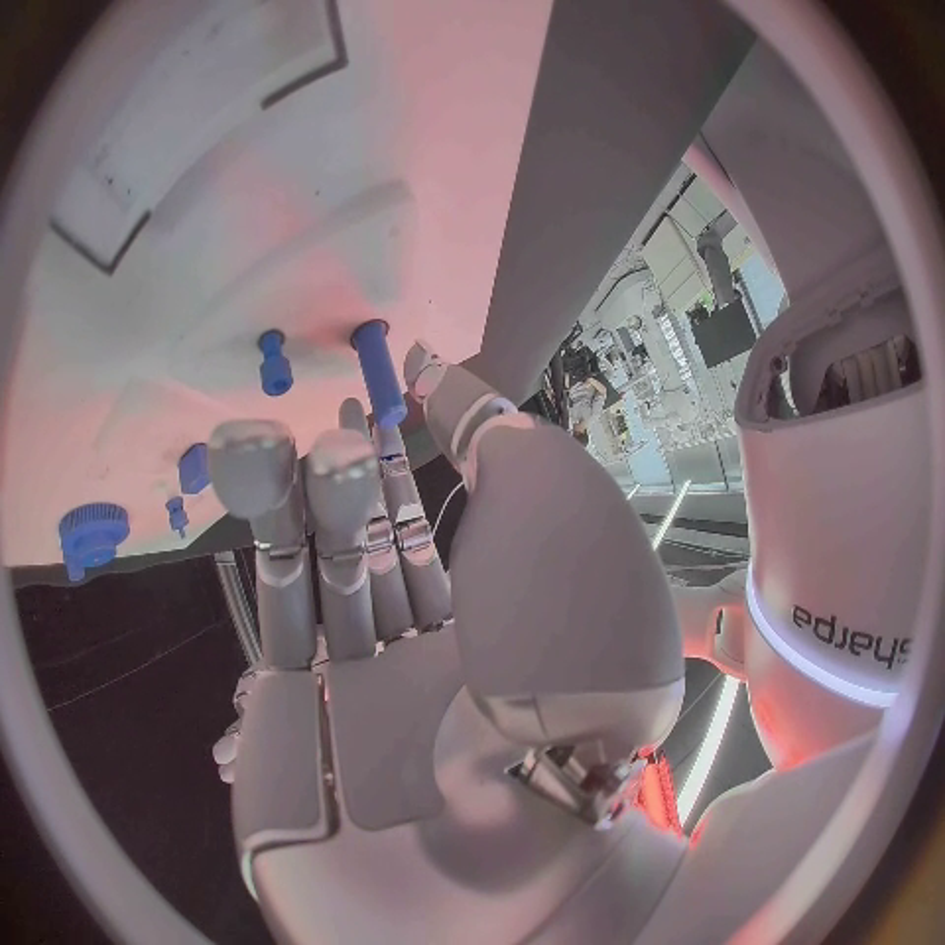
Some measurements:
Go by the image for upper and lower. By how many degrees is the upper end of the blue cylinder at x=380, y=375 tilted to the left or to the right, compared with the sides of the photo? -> left by 16°
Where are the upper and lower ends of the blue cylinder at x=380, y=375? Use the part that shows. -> x=365, y=323 and x=394, y=426
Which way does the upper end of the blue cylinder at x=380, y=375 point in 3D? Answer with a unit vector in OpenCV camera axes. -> [-0.37, -0.93, 0.00]
